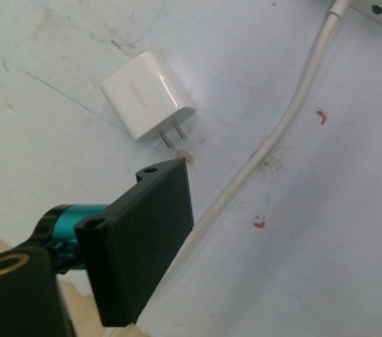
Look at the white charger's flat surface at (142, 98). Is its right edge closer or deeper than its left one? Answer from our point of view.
Closer
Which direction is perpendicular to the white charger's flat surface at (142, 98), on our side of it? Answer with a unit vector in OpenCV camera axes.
[-0.40, 0.04, -0.92]
